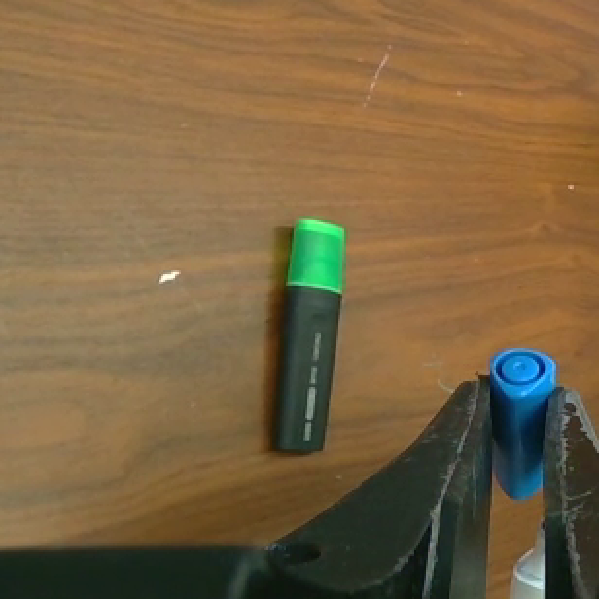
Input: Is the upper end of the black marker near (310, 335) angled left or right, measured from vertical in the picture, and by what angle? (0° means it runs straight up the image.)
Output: 5° right
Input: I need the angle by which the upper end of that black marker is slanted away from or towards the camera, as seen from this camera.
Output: 7° away
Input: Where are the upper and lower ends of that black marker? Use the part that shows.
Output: (321, 219) and (299, 454)
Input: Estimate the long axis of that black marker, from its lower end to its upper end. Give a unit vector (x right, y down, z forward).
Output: x=0.09, y=-0.98, z=0.16
